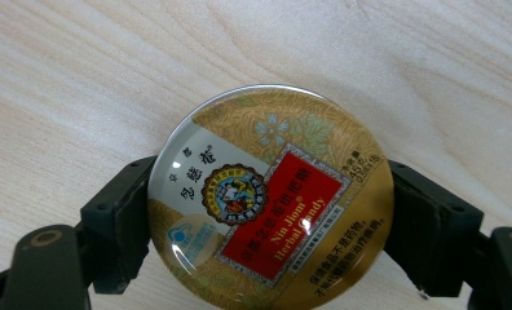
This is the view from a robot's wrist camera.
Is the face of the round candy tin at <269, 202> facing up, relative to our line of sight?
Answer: no
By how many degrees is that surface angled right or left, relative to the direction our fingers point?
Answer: 0 deg
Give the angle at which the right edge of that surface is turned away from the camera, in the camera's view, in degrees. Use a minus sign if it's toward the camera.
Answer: 7
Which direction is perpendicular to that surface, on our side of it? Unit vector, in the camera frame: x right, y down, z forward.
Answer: (0.06, 0.21, -0.97)
